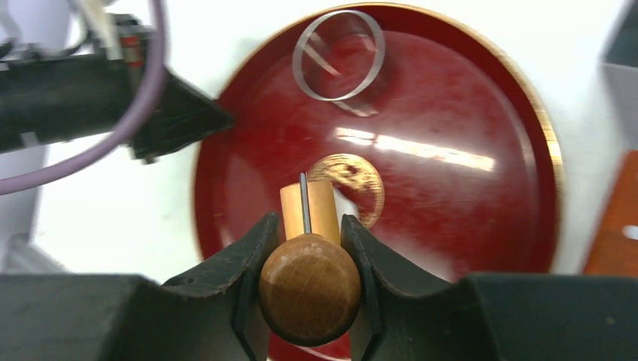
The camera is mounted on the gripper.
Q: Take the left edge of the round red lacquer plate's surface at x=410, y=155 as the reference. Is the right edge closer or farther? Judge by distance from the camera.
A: Closer.
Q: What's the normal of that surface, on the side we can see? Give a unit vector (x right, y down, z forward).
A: [-0.44, -0.04, -0.90]
